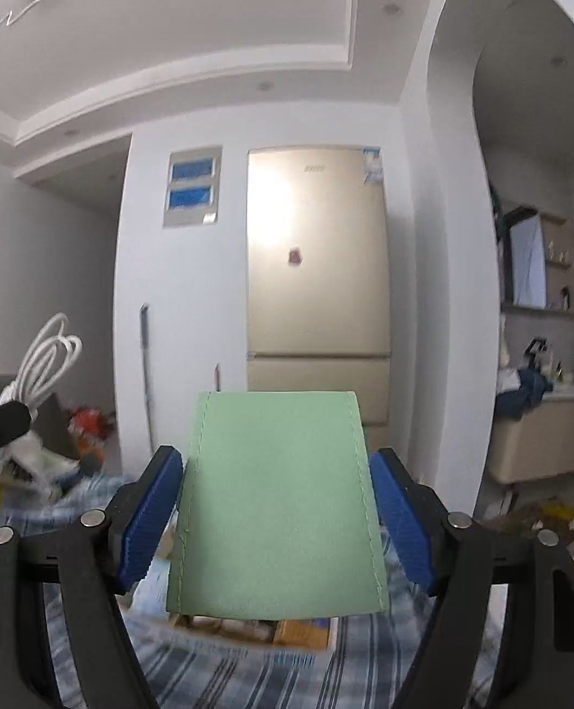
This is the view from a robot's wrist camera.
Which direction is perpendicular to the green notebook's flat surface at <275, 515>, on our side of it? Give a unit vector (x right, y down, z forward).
(0.08, -0.74, -0.67)
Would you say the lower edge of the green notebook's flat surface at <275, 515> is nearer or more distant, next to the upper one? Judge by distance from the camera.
Nearer.
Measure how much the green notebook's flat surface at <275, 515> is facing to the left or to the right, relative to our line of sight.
3° right.
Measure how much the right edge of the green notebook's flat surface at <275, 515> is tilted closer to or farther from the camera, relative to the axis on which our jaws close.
2° farther.
